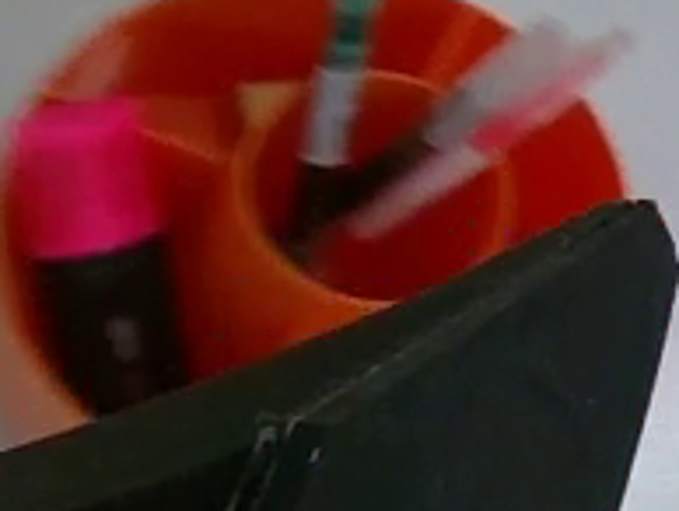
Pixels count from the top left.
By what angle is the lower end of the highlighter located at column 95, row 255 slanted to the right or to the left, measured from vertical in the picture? Right by 11°.
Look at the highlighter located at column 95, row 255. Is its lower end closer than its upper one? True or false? False.
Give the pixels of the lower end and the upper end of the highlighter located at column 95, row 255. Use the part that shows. column 124, row 407 and column 66, row 103
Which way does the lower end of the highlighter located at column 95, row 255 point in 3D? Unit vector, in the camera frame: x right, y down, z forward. [0.13, 0.91, 0.40]
